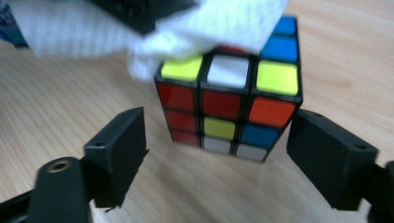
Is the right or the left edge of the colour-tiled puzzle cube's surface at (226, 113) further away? The left edge.
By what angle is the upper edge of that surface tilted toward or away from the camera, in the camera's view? 53 deg toward the camera.
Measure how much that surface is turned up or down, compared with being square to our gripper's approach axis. 36 deg down.
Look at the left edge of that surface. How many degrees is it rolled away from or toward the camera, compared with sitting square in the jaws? 14 deg away from the camera.
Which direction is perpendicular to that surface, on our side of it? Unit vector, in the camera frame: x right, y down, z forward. (-0.25, 0.78, -0.57)
